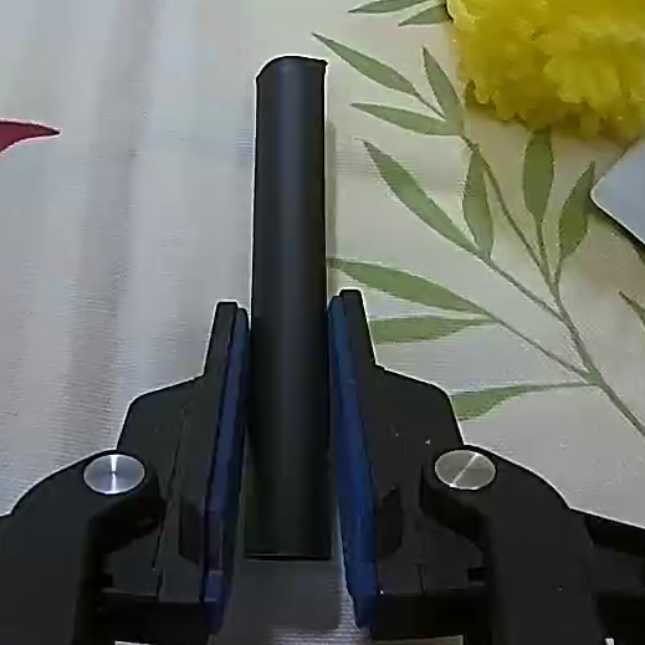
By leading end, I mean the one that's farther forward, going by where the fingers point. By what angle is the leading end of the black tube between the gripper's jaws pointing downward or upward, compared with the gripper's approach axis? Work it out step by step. Ends: upper x=289, y=57; lower x=288, y=558
Axis, lower to upper (right, down, forward): (-0.02, -0.93, 0.36)
Fingers: (-0.05, -0.49, 0.87)
Result: upward by 40°
